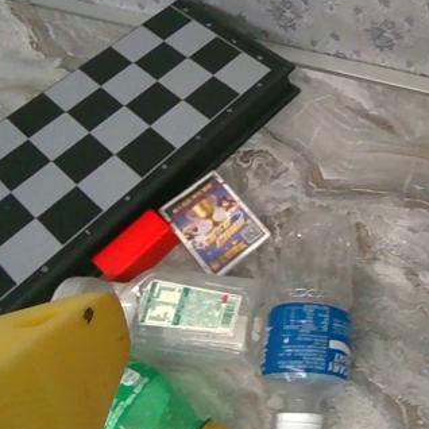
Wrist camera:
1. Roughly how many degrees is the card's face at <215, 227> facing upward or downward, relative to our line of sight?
Up by 25°
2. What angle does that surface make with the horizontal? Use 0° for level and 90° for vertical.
1°
